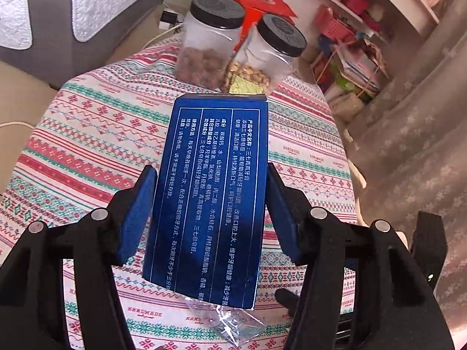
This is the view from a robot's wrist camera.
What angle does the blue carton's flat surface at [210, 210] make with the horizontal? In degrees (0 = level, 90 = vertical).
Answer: 32 degrees
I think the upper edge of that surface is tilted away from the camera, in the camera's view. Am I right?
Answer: Yes
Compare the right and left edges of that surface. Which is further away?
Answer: The left edge
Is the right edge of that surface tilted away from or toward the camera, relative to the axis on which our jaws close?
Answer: Toward the camera
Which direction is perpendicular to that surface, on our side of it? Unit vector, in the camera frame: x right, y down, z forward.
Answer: x=-0.10, y=-0.29, z=-0.95
